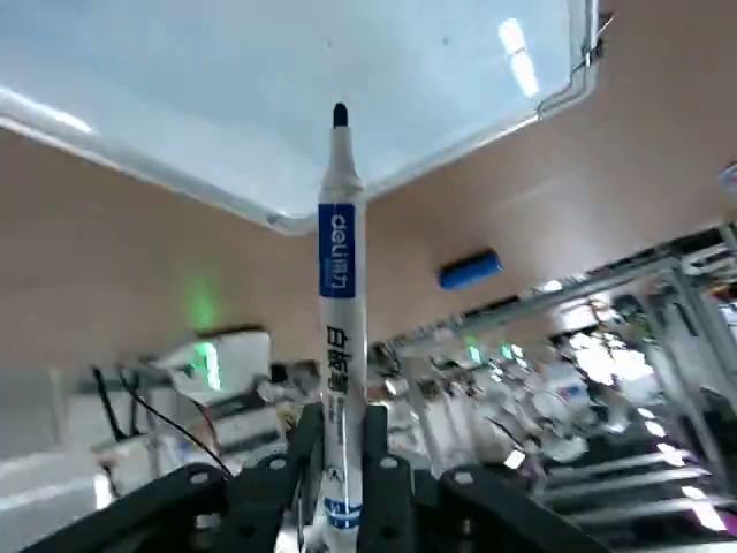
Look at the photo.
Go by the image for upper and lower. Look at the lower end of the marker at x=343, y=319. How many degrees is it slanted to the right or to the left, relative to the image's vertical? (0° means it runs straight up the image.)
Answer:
0°
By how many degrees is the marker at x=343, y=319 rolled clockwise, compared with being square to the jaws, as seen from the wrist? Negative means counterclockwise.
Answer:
1
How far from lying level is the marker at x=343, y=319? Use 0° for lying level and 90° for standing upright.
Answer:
62°
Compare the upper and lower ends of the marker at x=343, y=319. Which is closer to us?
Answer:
Upper
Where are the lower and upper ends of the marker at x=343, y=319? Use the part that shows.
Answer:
x=344, y=551 and x=343, y=104
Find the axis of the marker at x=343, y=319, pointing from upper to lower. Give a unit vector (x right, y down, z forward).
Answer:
(0.00, 0.99, 0.13)
